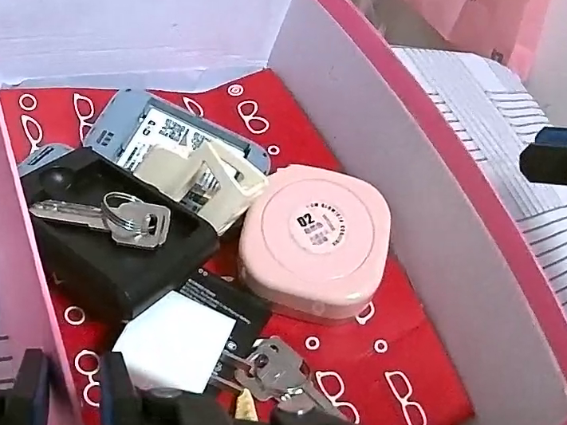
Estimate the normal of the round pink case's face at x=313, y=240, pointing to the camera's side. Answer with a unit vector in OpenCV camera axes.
[0.15, -0.50, -0.85]
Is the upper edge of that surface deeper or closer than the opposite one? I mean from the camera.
deeper
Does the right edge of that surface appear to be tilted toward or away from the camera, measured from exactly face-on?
away from the camera
